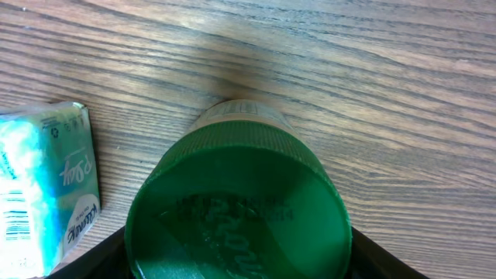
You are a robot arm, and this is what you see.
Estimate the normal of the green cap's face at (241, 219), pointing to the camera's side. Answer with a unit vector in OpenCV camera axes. [0.05, 0.23, -0.97]
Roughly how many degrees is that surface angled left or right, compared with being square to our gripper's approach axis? 3° right
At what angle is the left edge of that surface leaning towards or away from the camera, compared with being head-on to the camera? 1° towards
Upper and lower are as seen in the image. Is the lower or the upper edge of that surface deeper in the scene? Lower
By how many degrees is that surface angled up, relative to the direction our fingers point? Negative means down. 12
